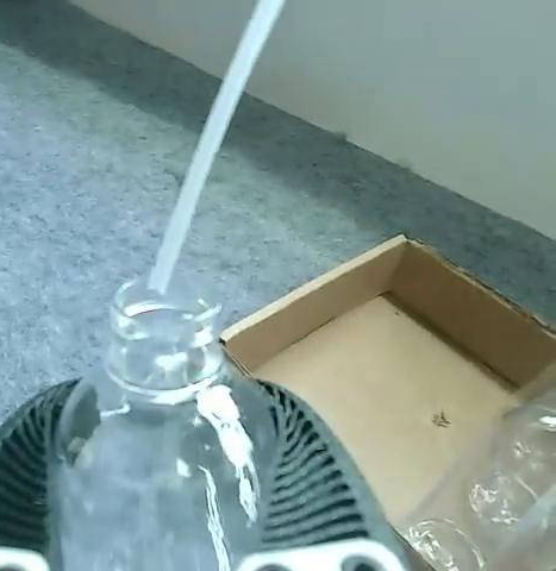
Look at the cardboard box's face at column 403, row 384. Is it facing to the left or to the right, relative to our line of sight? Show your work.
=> Normal (right, down, forward): [0.24, -0.71, -0.66]
Result: Right.
